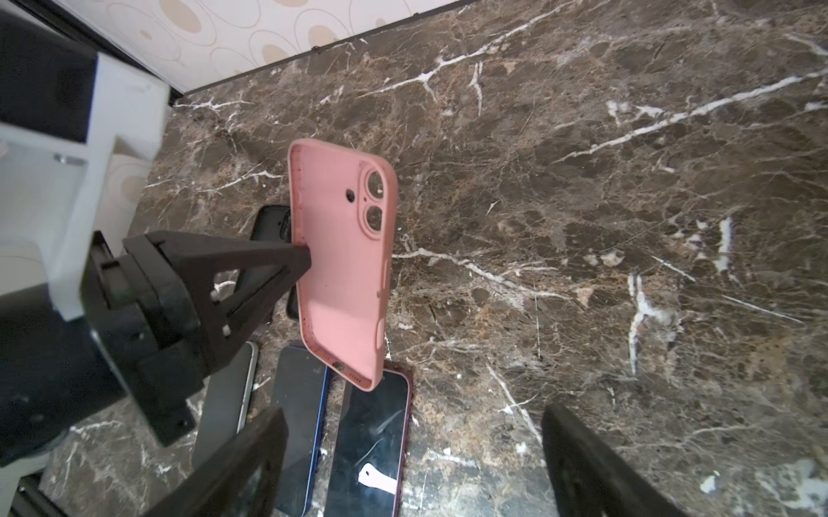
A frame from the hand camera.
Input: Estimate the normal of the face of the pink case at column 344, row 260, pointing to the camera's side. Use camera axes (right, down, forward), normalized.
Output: x=-0.50, y=0.32, z=-0.80
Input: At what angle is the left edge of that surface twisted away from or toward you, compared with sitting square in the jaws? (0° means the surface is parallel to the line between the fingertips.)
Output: 31° away.
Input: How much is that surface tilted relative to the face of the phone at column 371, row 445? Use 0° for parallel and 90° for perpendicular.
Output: 34°.
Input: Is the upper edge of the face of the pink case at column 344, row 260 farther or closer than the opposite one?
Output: Closer.
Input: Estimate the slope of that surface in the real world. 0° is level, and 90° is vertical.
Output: 35°.
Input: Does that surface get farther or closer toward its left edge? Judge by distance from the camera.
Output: Farther.
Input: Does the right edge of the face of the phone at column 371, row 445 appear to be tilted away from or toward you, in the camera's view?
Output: Toward.
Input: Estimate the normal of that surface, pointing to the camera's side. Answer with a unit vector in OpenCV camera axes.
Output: x=-0.38, y=-0.24, z=-0.90
